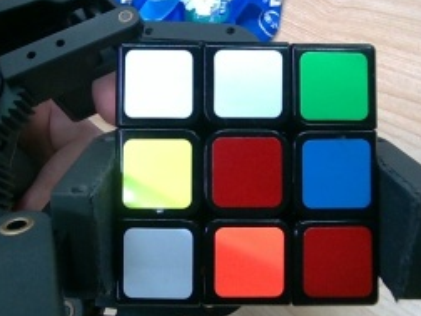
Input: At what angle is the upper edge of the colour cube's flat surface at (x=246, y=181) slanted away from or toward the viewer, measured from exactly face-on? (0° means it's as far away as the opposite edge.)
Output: 4 degrees toward
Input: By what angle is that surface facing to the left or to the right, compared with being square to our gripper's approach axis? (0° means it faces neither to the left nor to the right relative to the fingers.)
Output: 0 degrees
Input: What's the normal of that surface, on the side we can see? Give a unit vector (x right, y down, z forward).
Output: x=0.01, y=0.01, z=-1.00
